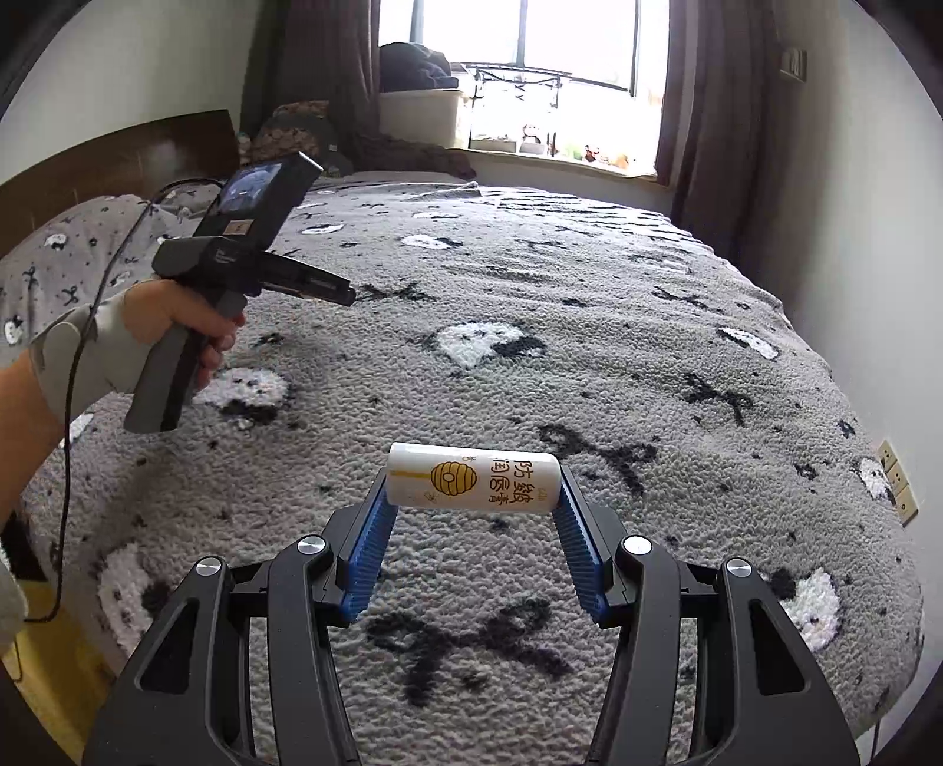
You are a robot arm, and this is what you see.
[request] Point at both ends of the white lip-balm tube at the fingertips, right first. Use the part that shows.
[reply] 561,483 and 386,475
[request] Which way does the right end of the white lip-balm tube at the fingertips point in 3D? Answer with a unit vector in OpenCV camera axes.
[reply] (1.00, 0.06, 0.03)
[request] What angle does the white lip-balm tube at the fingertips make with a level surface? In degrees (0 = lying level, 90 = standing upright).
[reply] 2 degrees
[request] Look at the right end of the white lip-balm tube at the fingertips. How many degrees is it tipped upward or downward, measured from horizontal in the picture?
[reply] down by 3 degrees
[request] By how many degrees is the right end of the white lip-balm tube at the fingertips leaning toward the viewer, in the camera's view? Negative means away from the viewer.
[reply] -3
